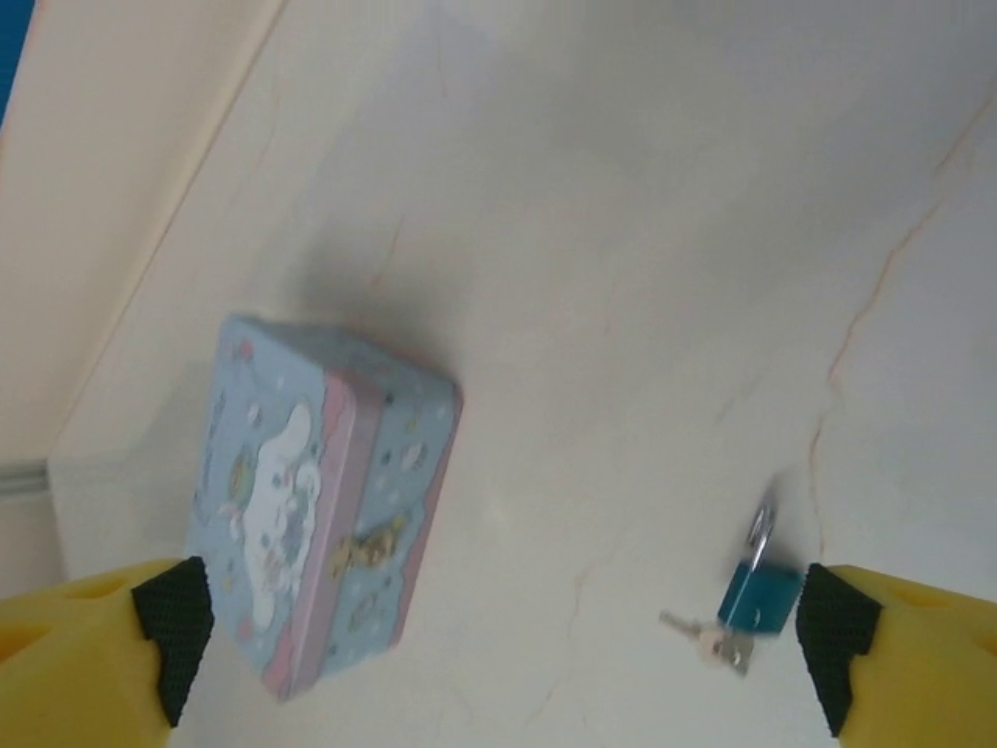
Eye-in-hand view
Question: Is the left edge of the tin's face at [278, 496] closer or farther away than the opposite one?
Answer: farther away

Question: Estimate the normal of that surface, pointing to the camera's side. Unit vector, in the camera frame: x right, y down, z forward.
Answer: x=-0.62, y=0.01, z=-0.78

